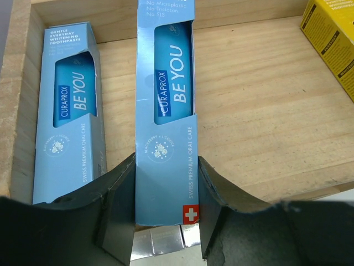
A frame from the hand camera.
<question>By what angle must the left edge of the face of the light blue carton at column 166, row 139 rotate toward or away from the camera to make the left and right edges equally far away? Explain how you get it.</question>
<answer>Normal (right, down, forward): (0.15, -0.16, -0.98)
Result: Turn it 6 degrees away from the camera</answer>
